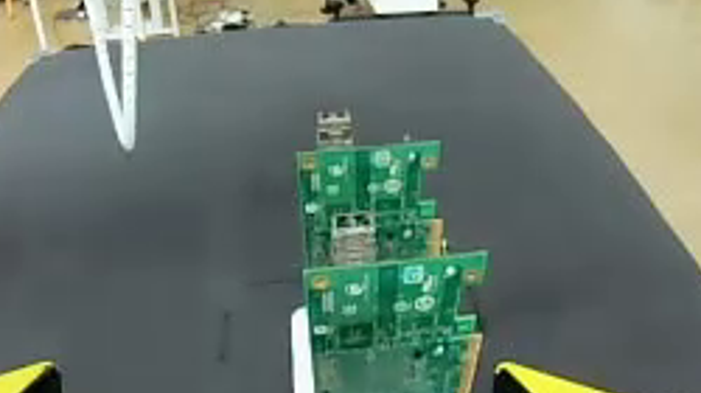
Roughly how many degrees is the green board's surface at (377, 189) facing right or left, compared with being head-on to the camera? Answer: 10° right
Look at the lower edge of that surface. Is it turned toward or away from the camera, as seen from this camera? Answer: Away
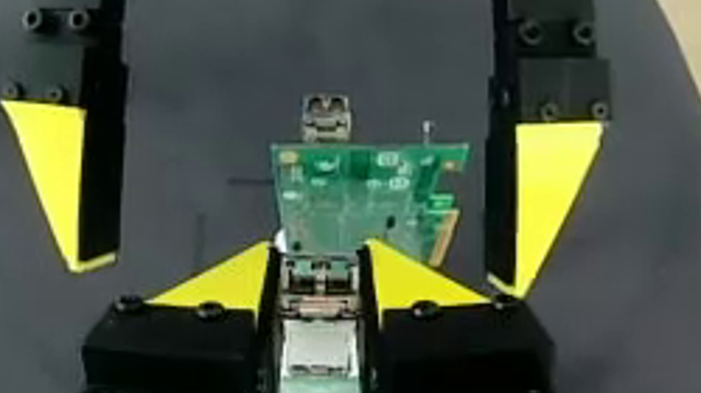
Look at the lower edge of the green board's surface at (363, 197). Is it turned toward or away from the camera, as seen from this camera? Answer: Away
